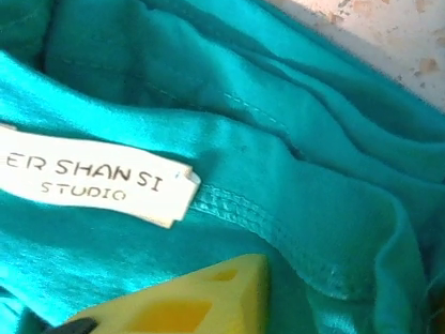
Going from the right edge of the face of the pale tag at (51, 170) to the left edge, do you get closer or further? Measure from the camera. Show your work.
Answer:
Normal (right, down, forward): x=-0.16, y=0.28, z=-0.95
Result: Further
